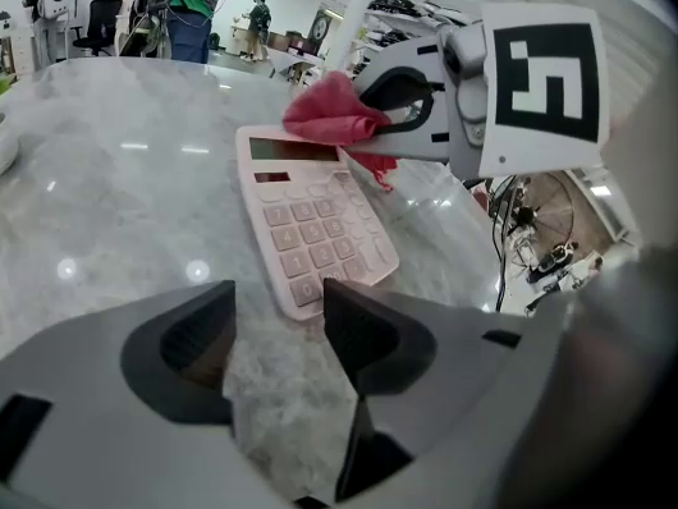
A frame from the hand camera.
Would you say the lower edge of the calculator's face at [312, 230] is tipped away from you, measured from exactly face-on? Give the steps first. Normal (right, down, forward): [0.59, -0.33, -0.74]
Result: No
